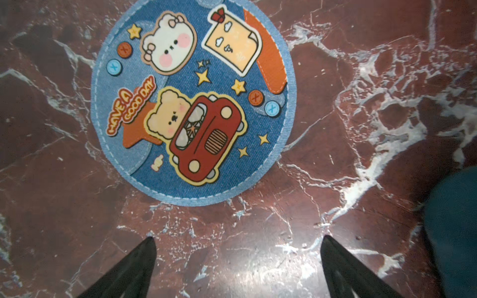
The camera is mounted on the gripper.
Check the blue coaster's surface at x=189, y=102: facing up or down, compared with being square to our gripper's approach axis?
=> up
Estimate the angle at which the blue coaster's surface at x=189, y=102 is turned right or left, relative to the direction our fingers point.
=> 1° left
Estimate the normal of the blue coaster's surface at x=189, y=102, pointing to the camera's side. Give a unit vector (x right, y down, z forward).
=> x=-0.01, y=-0.01, z=-1.00
